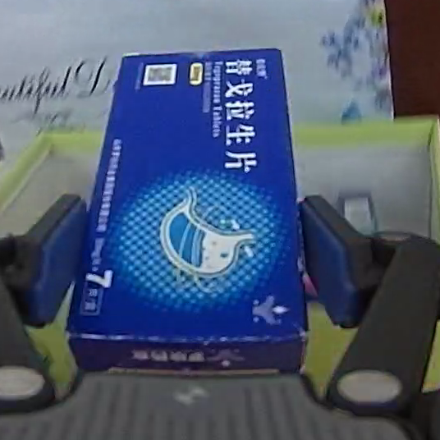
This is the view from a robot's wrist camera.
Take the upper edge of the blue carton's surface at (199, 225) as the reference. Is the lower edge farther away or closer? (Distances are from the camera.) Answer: Closer
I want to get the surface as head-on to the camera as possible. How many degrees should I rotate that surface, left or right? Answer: Turn it 5° right
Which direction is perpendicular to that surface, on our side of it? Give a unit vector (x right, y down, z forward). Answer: [-0.05, -0.58, -0.81]
